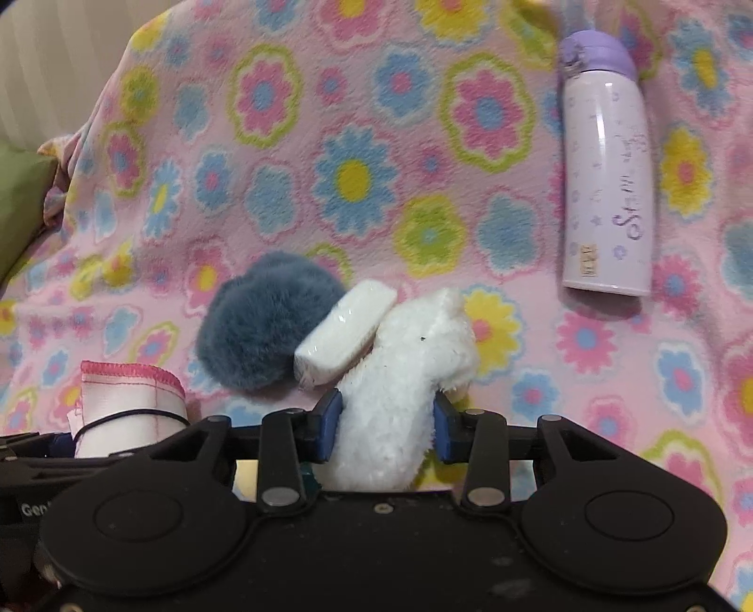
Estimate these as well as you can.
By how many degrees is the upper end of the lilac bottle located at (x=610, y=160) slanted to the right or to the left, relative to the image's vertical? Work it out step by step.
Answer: Ends: upper (x=591, y=28); lower (x=606, y=293)
Result: 3 degrees left
